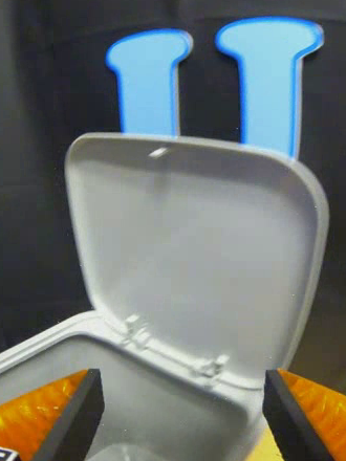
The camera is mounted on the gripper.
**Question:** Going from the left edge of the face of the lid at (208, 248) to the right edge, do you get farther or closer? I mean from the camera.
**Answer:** closer

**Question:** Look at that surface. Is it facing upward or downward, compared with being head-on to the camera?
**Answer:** down

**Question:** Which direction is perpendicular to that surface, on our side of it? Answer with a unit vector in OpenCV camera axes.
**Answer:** [-0.58, 0.37, -0.73]

